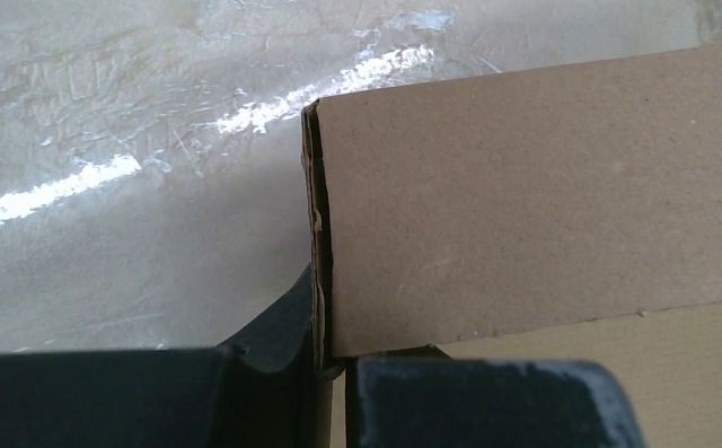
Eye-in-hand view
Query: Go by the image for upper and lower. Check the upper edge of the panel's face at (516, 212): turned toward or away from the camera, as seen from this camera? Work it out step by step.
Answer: Normal (right, down, forward): [-0.03, -0.22, -0.98]
Result: Away
